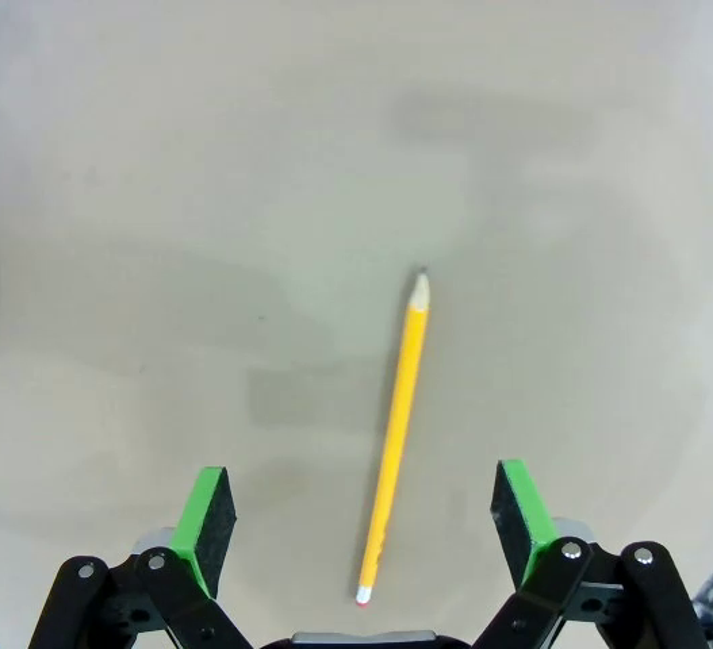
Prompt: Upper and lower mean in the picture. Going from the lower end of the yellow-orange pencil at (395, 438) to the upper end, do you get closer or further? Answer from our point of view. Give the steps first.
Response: Ends: upper (423, 269); lower (362, 606)
Axis, lower to upper (right, down, forward): x=0.12, y=-0.95, z=-0.28
Result: Closer

